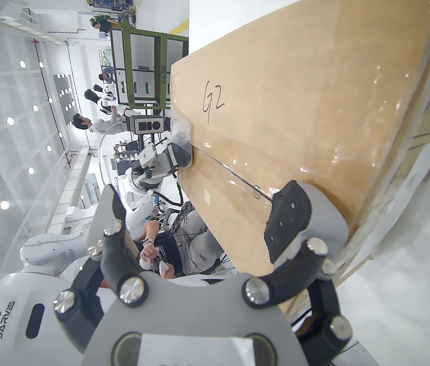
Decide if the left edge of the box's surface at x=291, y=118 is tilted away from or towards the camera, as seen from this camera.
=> Away.
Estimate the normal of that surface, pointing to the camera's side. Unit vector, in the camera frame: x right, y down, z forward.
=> (-0.89, 0.20, -0.41)
